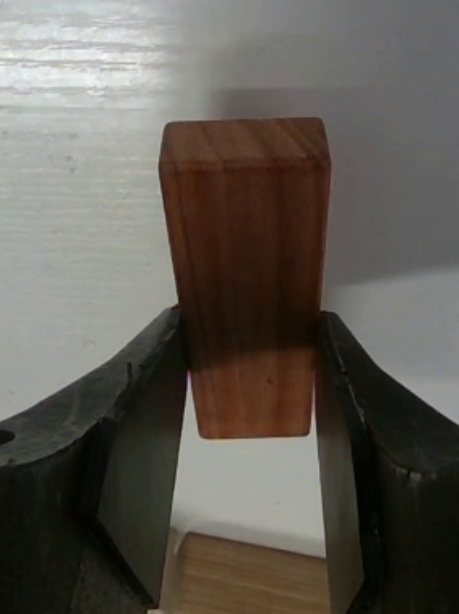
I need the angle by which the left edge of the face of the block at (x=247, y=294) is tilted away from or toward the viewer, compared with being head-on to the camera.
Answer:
0°
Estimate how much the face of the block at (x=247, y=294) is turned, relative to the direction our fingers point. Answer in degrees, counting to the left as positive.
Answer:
-2
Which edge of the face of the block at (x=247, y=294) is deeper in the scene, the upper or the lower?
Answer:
lower
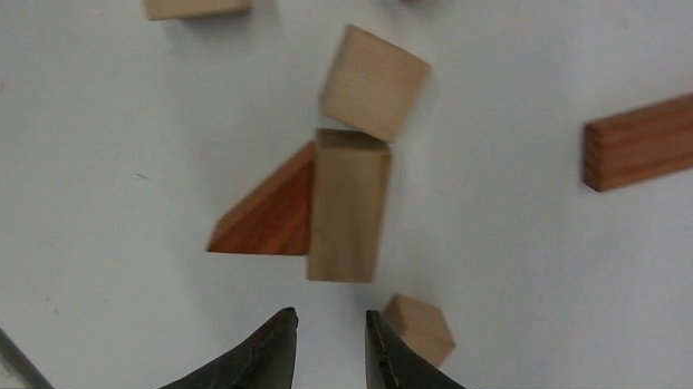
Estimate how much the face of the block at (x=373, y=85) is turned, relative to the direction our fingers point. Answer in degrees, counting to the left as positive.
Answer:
-5
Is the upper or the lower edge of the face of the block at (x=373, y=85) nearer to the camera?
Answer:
upper
